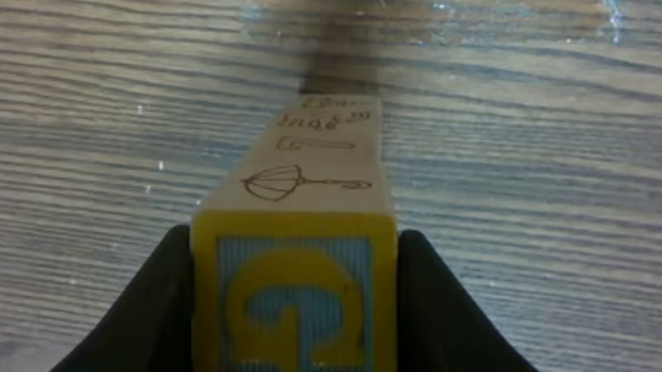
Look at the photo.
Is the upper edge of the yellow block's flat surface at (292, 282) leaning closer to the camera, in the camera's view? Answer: Yes.
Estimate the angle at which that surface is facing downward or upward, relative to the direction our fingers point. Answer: 28° upward.
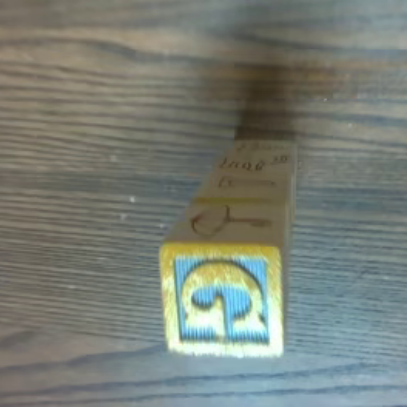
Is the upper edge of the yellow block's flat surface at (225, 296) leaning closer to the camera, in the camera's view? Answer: Yes.
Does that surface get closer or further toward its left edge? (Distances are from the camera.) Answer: Further.
